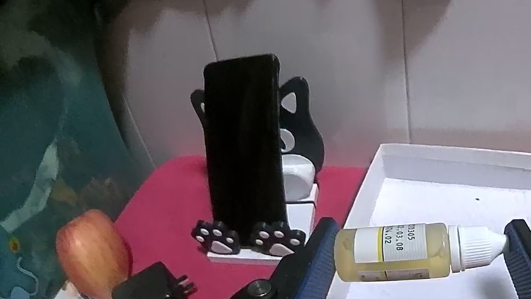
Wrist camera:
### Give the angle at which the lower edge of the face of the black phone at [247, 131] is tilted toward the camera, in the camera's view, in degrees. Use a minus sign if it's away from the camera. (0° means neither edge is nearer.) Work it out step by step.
Normal (right, down, forward): (-0.39, 0.06, -0.92)
Result: 0

